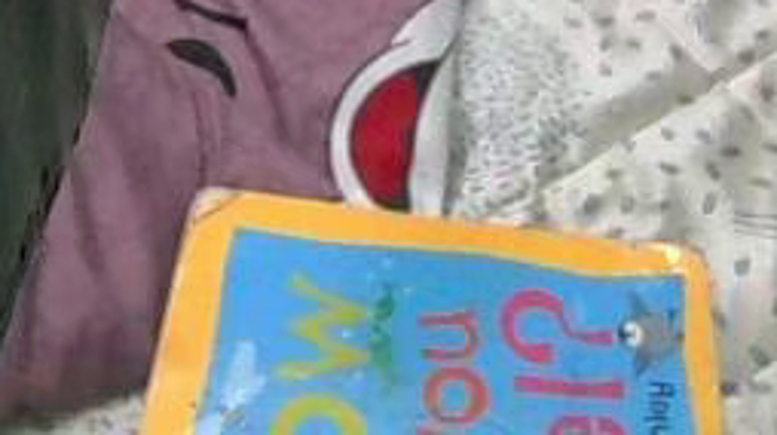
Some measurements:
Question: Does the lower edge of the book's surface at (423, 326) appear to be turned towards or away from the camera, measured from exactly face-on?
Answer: Towards the camera.

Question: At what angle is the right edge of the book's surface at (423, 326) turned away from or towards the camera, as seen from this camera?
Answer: 8 degrees away from the camera.

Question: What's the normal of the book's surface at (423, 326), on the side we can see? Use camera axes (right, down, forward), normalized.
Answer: [0.10, -0.46, -0.88]

